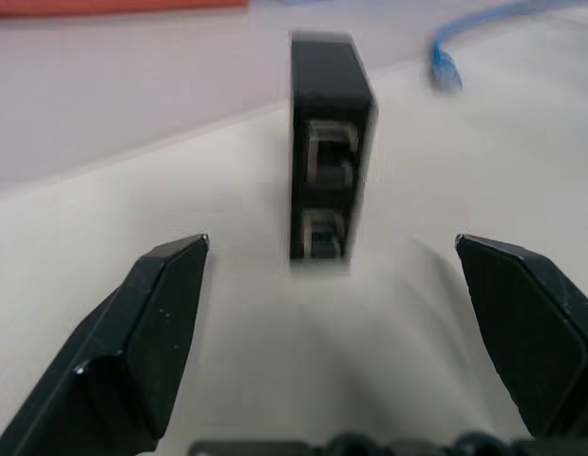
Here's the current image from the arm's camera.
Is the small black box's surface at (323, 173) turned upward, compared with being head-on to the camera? nope
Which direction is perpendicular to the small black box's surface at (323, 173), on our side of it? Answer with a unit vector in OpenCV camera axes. (0.00, 0.72, -0.70)
